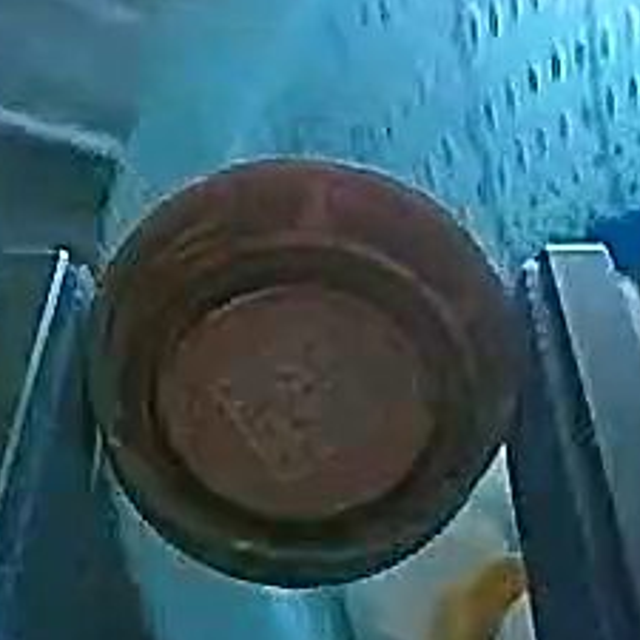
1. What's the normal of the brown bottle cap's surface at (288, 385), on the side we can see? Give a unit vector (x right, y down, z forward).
[-0.09, 0.05, -0.99]
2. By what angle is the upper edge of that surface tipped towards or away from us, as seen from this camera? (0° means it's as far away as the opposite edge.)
5° towards
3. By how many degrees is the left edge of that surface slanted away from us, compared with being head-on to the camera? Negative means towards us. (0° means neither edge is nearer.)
6
